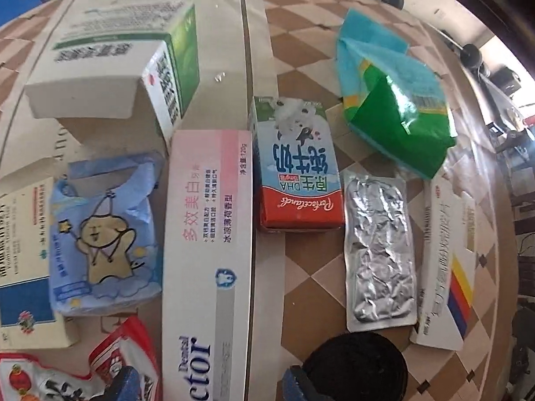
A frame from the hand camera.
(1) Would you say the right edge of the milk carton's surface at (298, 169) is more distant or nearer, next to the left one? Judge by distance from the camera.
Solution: more distant
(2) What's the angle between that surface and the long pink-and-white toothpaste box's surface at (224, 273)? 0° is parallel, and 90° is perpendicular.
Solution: 4 deg
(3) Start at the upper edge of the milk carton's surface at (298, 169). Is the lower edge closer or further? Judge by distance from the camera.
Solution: closer
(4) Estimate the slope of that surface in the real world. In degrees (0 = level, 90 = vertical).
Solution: 1 deg
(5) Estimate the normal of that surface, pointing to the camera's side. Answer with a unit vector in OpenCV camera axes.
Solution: x=0.20, y=-0.29, z=-0.93
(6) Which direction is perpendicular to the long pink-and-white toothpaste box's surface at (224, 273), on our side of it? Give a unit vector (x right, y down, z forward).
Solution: x=0.13, y=-0.31, z=-0.94
